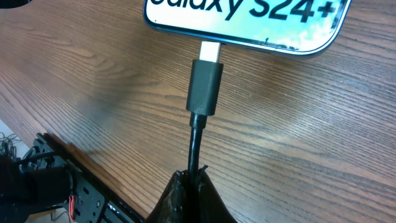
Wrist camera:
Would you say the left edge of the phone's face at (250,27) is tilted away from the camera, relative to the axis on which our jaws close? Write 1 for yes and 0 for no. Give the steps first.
Normal (right, down, forward): (-0.42, 0.04, -0.91)
Line between the fingertips: (1.00, 0.01, 0.00)
Result: 1
